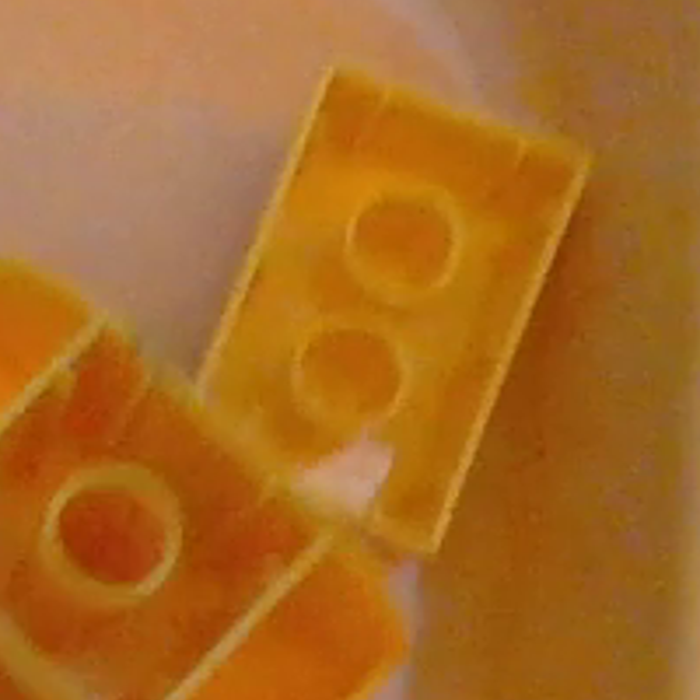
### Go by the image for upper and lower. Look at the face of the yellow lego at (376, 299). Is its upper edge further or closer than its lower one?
further

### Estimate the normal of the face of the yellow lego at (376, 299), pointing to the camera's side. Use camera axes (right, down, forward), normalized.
x=0.12, y=-0.33, z=-0.94

